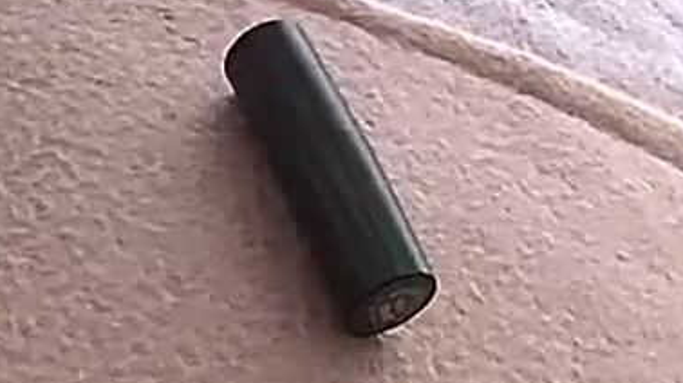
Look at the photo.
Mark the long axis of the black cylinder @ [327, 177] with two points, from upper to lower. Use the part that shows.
[249, 29] and [395, 330]

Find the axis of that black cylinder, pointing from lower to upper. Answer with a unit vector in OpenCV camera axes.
x=-0.41, y=-0.80, z=0.44

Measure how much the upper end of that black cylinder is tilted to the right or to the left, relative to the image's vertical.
To the left by 26 degrees

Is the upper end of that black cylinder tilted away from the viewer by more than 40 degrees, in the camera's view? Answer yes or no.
No

